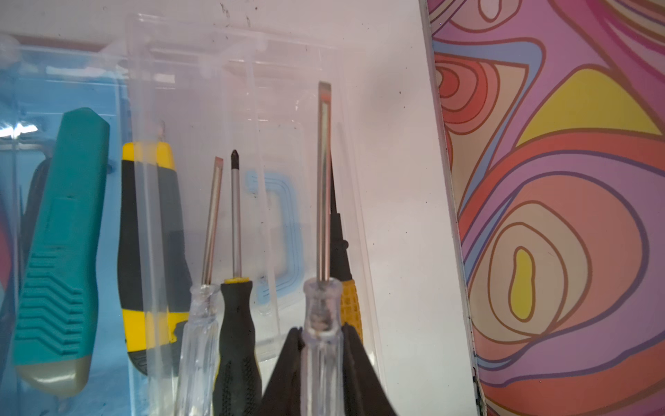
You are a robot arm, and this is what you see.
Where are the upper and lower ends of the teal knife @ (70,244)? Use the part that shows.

(79,106) and (59,400)

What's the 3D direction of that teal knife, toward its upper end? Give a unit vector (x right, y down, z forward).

[-0.10, -0.98, 0.15]

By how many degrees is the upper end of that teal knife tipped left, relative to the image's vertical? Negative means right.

-4

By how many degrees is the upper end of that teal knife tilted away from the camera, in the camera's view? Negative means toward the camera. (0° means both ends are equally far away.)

5

